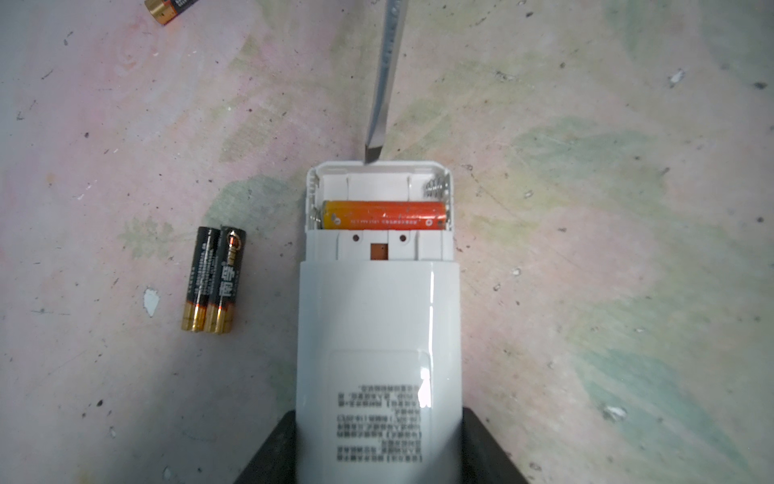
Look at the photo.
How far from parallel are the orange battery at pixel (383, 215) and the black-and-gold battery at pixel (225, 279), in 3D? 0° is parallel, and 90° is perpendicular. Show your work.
Ends: right (446, 216); left (321, 215)
Axis, left to right (right, down, forward): (1.00, 0.02, 0.01)
Other ends: upper (236, 228); lower (214, 333)
Other axis, lower to upper: (0.13, -0.97, 0.22)
Result: 83 degrees
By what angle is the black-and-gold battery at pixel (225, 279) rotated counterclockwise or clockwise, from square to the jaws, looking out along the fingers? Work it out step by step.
Ends: upper (236, 228); lower (214, 333)
Axis, lower to upper (right, down, forward): (0.13, -0.97, 0.22)
Fingers: (-0.05, -0.38, 0.92)
Result: Clockwise by 10 degrees
